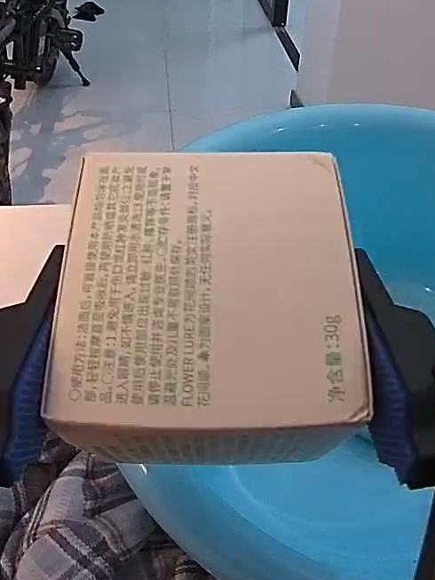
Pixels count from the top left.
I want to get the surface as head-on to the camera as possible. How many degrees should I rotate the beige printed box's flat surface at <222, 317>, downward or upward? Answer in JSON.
{"turn": "down", "degrees": 20}
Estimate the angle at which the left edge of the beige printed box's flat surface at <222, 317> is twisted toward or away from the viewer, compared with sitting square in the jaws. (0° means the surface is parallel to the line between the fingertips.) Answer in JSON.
{"direction": "away", "degrees": 2}
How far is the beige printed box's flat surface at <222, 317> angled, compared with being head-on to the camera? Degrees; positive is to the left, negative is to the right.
-1
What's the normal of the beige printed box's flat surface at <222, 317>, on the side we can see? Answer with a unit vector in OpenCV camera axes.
(0.00, -0.40, -0.92)
